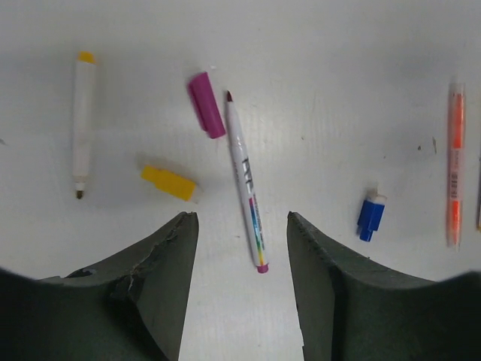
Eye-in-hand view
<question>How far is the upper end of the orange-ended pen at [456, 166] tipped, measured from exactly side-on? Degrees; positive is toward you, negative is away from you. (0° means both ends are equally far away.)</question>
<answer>15</answer>
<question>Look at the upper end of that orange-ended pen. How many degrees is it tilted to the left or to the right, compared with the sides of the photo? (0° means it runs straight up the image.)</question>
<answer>Right by 2°</answer>
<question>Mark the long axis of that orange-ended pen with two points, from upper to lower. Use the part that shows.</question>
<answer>[458, 83] and [453, 248]</answer>
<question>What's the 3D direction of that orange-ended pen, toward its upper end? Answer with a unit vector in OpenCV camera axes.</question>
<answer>[-0.15, -0.96, -0.23]</answer>
